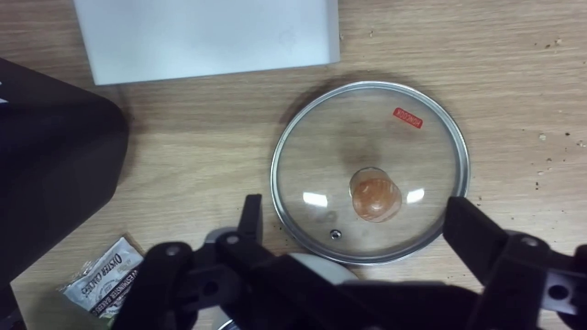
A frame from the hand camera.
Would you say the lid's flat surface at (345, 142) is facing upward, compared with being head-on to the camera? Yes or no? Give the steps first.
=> Normal (right, down, forward): (-0.05, 0.26, -0.96)
Result: no
